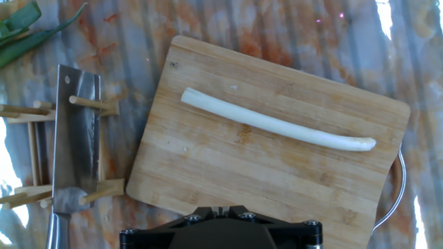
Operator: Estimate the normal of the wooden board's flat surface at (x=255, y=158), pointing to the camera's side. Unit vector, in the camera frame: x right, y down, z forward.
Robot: (-0.06, -0.01, -1.00)
